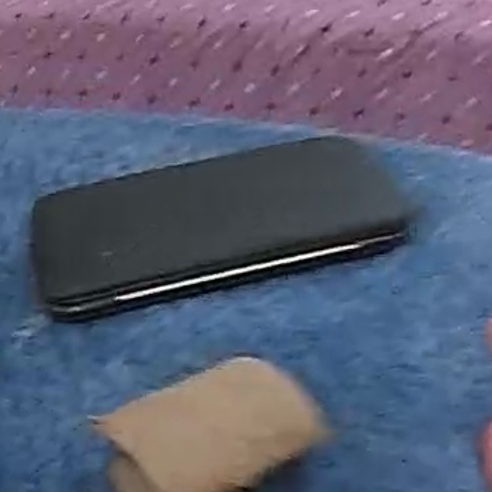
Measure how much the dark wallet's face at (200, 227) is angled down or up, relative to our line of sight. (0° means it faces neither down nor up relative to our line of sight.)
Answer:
53° up
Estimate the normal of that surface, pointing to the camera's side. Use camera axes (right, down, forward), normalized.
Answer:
[-0.04, -0.79, -0.61]
